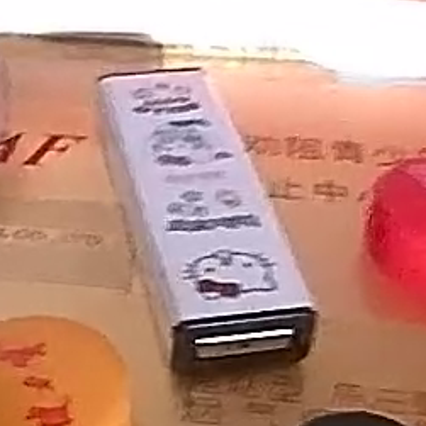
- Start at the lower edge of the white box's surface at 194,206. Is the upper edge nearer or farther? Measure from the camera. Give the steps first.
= Normal (right, down, forward): (0.05, -0.78, -0.62)
Result: Farther.
